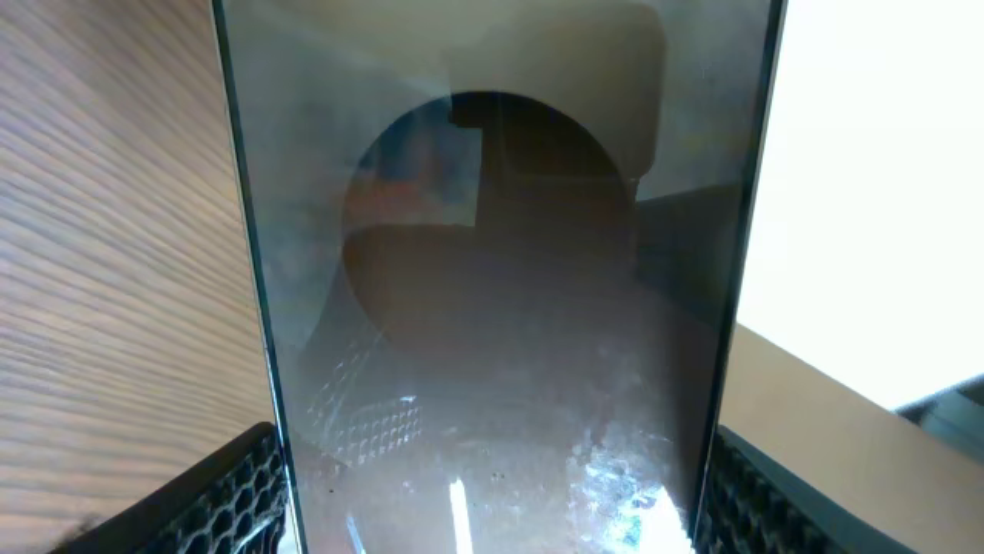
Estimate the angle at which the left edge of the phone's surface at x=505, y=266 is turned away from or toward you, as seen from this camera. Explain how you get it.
Normal (right, down, forward): (-0.05, 0.30, -0.95)
Result: Away by 2°.
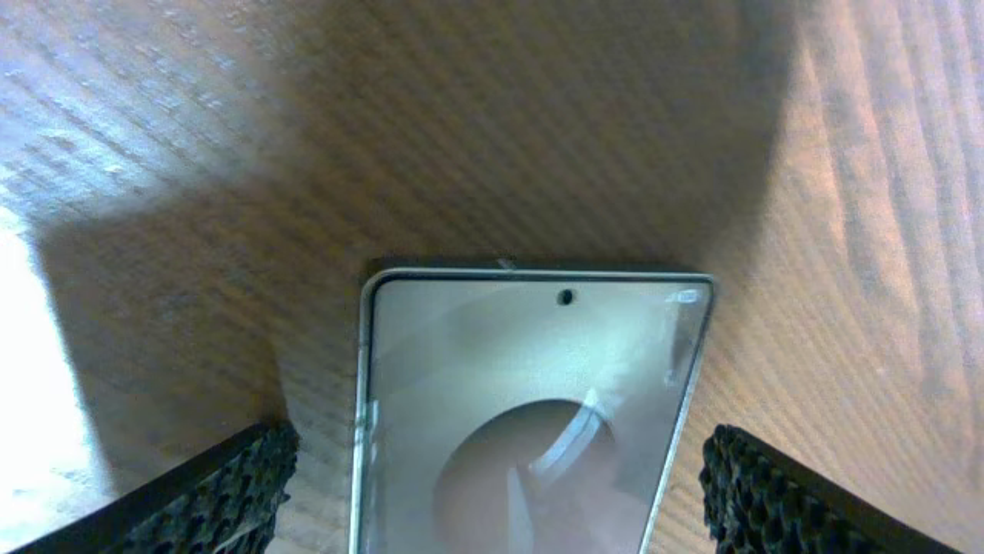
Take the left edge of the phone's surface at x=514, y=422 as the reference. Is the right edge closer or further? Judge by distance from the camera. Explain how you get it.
Normal (right, down, forward): (0.34, 0.32, -0.88)
Result: Further.
